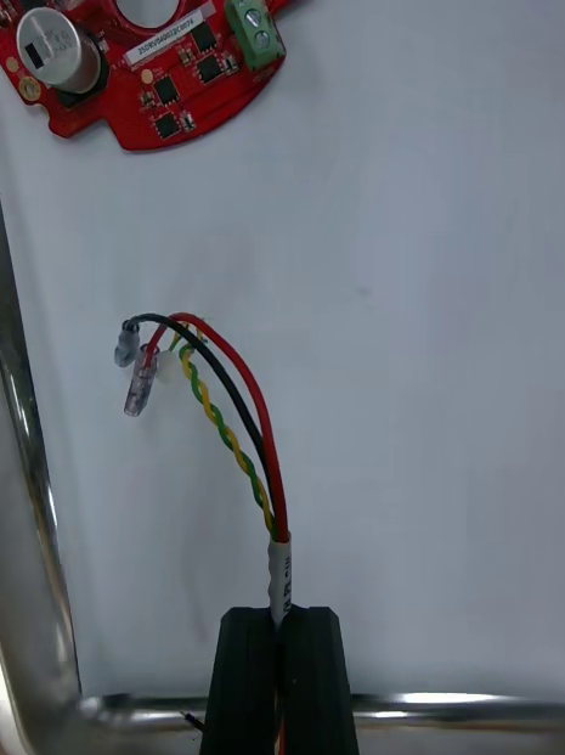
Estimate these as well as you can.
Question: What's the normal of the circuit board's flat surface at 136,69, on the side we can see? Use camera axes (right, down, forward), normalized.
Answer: x=0.00, y=0.37, z=-0.93

